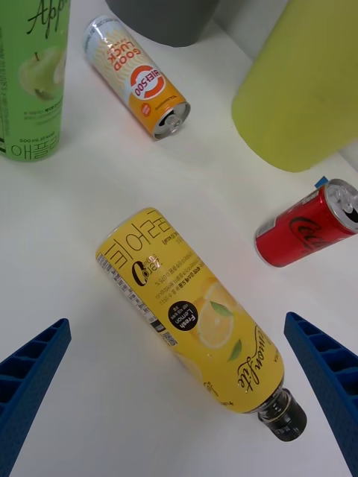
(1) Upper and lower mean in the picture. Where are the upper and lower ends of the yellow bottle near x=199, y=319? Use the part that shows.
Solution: x=120, y=225 and x=298, y=435
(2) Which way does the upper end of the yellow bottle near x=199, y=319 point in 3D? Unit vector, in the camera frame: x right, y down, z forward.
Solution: [-0.65, -0.76, 0.03]
